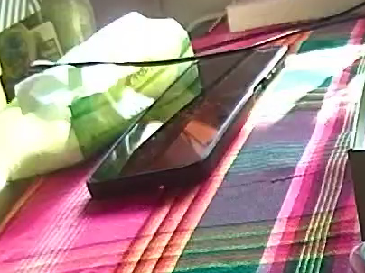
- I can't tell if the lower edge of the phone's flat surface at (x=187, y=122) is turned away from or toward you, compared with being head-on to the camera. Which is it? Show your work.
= Normal (right, down, forward): [-0.34, -0.87, -0.37]
Result: toward
